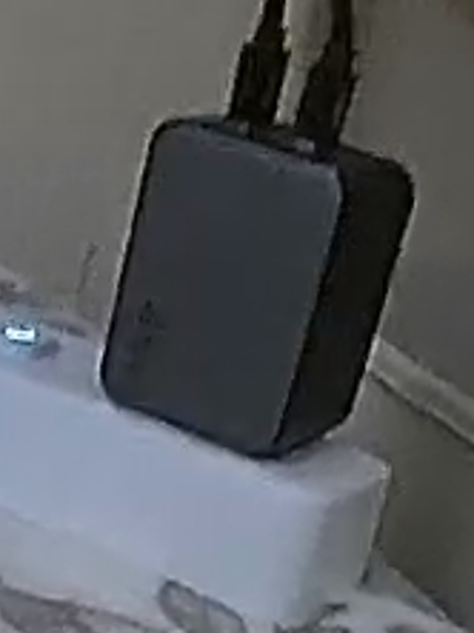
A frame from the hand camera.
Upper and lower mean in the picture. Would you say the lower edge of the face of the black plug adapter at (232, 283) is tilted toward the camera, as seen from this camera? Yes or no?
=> no
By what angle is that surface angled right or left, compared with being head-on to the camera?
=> left by 22 degrees
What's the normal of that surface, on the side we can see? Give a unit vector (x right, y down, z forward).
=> [-0.38, 0.15, -0.91]
